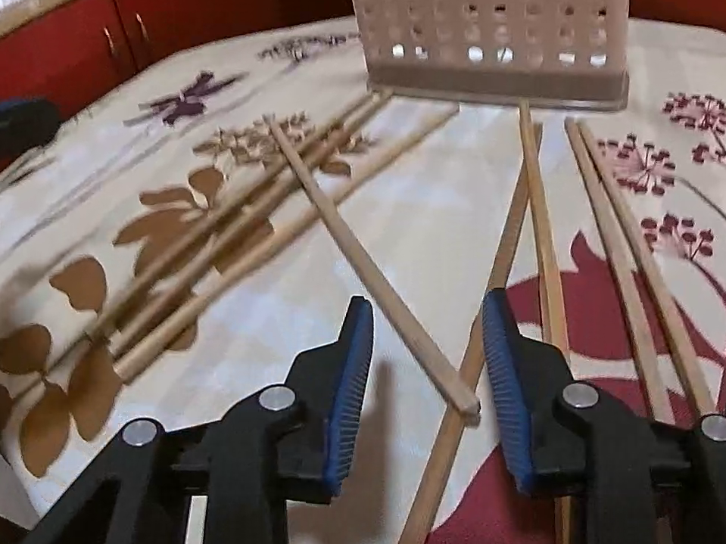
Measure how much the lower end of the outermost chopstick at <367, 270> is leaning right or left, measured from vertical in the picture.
35 degrees right
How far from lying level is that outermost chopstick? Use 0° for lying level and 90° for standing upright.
1 degree
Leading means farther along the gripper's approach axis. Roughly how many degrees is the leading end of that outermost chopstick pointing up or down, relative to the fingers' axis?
16 degrees up
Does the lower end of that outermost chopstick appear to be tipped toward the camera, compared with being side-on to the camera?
yes
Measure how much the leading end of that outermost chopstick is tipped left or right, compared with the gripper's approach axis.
30 degrees left
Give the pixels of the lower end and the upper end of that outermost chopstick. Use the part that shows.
<476, 417> and <266, 116>
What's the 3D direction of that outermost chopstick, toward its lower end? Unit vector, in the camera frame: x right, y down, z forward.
(0.39, 0.57, -0.72)
